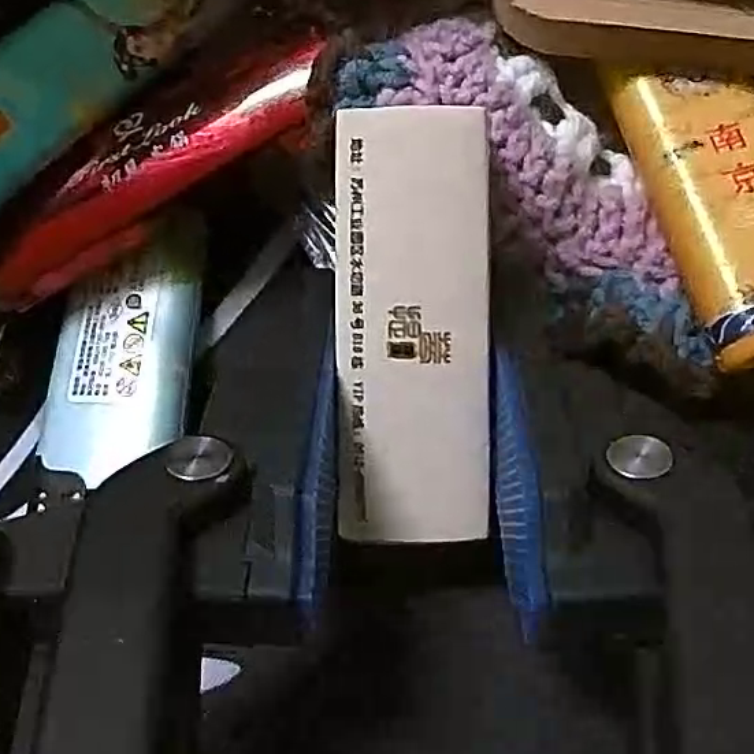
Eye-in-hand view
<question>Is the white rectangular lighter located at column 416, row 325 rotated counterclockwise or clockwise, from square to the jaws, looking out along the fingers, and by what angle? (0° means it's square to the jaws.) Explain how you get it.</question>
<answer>Ends: upper column 418, row 107; lower column 413, row 543
Axis, lower to upper (right, down, forward): (0.01, -1.00, -0.08)
Fingers: (0.04, -0.57, 0.82)
Result: 1 degree CW.</answer>
